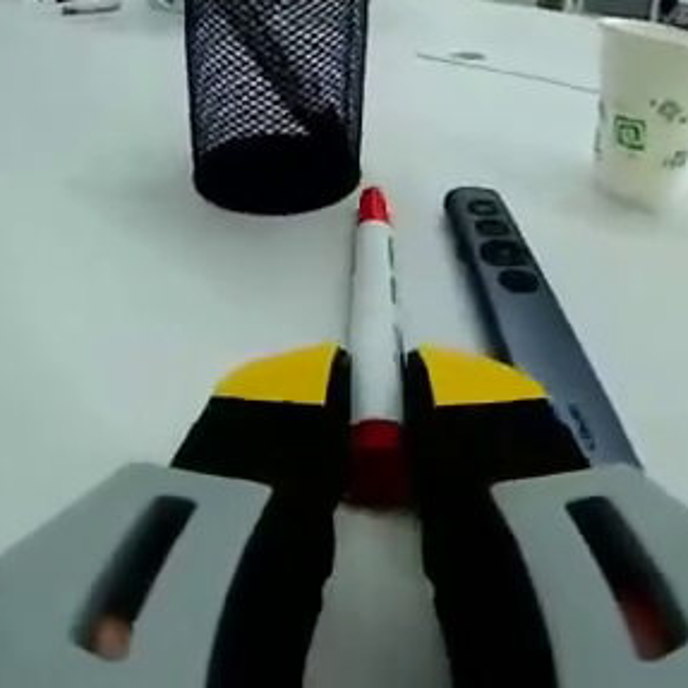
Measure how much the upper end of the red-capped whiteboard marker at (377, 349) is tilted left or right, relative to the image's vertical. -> 1 deg left
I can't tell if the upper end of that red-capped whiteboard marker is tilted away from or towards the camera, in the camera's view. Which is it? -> away
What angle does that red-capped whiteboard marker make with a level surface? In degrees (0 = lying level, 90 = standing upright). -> 8 deg
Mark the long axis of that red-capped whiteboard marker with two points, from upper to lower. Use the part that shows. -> (372, 188) and (380, 507)
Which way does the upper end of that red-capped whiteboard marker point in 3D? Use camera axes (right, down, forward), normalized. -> x=0.04, y=-0.62, z=0.79
